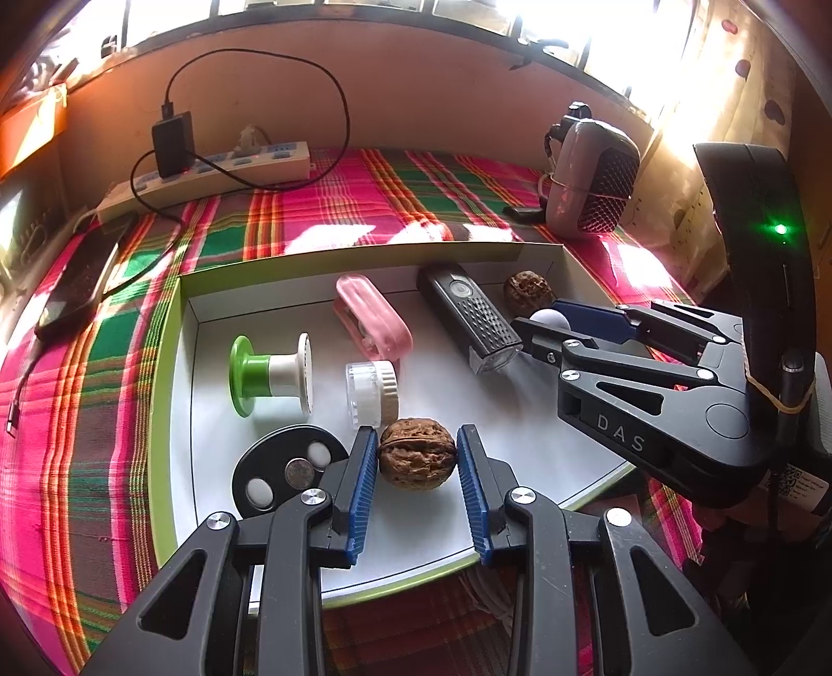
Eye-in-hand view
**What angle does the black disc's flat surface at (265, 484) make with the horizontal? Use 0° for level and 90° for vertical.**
22°

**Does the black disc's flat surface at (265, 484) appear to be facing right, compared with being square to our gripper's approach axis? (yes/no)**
yes

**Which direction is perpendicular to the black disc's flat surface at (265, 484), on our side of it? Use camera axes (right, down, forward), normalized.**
[0.24, -0.31, -0.92]

